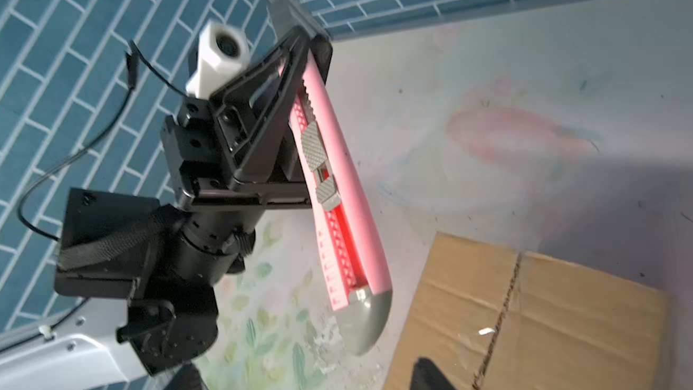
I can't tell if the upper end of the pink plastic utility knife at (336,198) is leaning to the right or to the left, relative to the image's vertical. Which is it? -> left
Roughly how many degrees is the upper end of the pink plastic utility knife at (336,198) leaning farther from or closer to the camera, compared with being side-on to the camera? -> farther by 21°
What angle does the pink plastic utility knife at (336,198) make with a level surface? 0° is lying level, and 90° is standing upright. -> 17°
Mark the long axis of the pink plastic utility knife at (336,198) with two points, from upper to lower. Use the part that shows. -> (295,57) and (379,349)
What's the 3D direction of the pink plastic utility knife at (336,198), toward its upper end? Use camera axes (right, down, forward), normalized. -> [-0.28, -0.91, 0.31]
